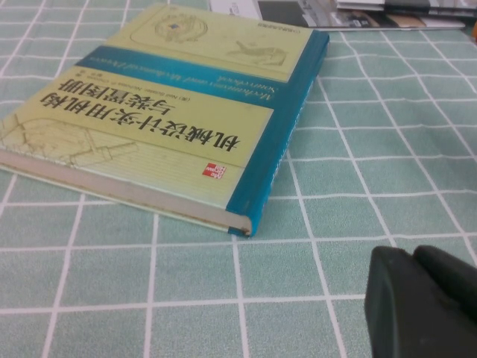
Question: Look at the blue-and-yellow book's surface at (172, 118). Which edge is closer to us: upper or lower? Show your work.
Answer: Normal (right, down, forward): x=0.05, y=-0.74, z=-0.67
Result: The lower edge

